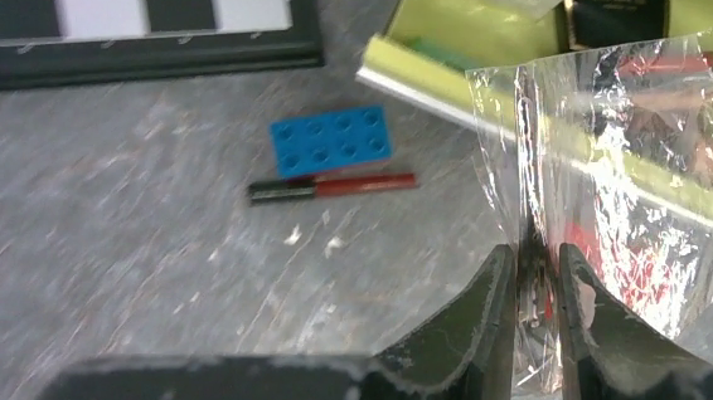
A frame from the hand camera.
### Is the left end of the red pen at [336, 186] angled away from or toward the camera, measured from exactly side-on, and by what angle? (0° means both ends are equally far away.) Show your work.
Ends: left [247, 194]; right [417, 179]
Axis, right to left (right, down, forward): (-1.00, 0.09, 0.02)
Result: away from the camera by 3°

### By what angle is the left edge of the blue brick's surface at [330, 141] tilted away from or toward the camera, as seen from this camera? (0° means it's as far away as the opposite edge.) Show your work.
Normal (right, down, forward): (-0.03, -0.02, -1.00)
Result: away from the camera by 4°

